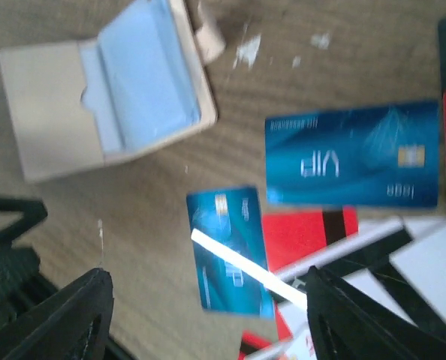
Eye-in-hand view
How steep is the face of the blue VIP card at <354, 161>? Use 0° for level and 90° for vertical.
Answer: 0°
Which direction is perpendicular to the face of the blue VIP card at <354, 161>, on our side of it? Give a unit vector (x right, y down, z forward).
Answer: x=-0.44, y=0.05, z=-0.90
